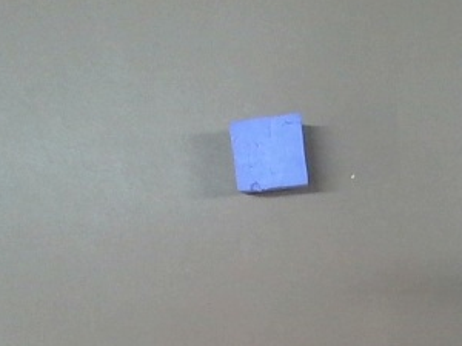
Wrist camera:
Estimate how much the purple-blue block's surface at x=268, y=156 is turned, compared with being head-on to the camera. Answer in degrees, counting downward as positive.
-4

